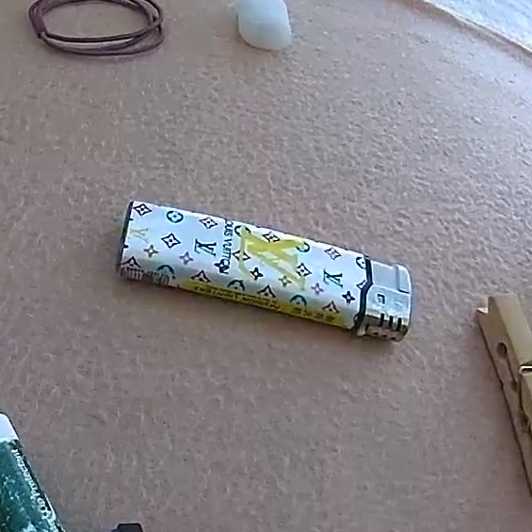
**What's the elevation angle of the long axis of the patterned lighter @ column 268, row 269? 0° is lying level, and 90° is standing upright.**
1 deg

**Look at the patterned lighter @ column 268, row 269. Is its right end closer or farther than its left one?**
Farther

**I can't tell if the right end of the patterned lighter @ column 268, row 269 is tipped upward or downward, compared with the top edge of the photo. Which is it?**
Down

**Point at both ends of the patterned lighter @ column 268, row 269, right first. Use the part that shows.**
column 410, row 318 and column 122, row 228

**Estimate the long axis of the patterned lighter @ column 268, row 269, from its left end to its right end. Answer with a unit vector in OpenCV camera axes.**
x=0.95, y=0.27, z=0.16

